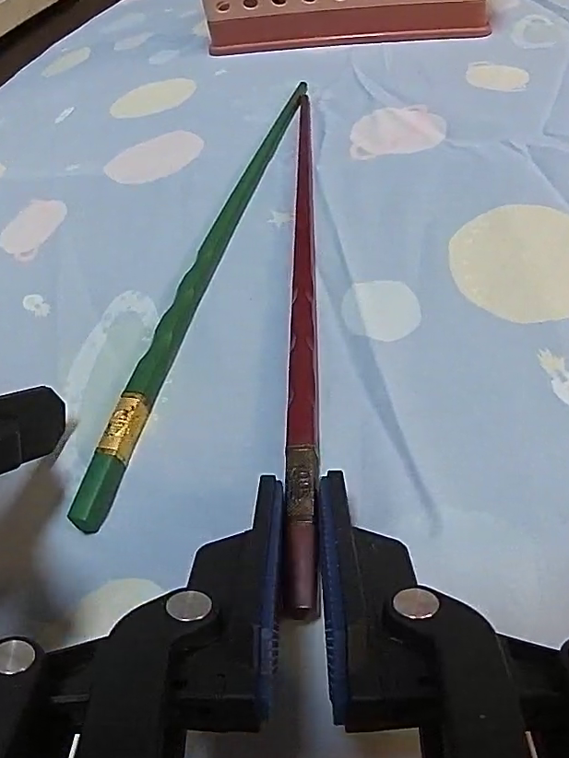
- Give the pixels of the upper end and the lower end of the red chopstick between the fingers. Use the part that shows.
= 305,94 and 299,620
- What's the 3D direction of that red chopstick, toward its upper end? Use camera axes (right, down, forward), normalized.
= x=0.03, y=-0.77, z=0.64
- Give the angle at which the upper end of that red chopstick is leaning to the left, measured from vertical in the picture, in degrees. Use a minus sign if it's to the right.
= -1
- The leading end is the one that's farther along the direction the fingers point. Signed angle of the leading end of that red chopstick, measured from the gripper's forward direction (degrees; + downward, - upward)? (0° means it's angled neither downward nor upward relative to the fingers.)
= -33
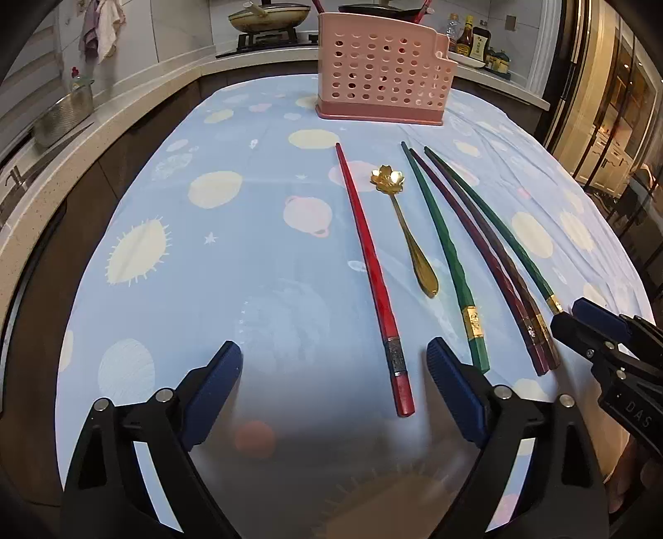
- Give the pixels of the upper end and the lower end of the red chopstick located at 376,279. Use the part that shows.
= 336,143 and 407,417
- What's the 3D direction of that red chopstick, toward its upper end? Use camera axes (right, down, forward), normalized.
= x=-0.12, y=-0.81, z=0.57
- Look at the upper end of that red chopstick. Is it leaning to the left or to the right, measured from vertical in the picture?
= Left.
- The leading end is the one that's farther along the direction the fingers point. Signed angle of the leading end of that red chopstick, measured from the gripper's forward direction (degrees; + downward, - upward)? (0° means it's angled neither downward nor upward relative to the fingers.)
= -39
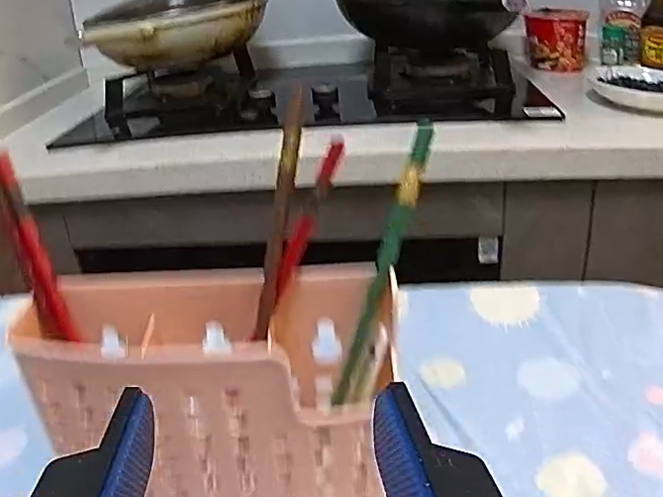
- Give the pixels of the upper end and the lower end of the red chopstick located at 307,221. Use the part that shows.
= 341,138 and 273,303
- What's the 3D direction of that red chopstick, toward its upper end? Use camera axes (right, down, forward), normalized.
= x=0.39, y=-0.91, z=-0.13
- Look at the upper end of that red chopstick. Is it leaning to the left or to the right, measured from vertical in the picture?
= Right.
